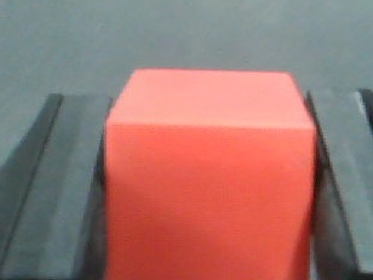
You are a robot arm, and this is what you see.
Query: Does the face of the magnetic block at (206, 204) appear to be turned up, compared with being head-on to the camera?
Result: No.
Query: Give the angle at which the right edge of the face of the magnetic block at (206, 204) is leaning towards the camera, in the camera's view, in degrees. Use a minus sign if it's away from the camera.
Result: 2
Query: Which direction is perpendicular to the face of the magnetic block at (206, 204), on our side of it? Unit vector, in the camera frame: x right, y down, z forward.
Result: x=-0.05, y=0.47, z=-0.88
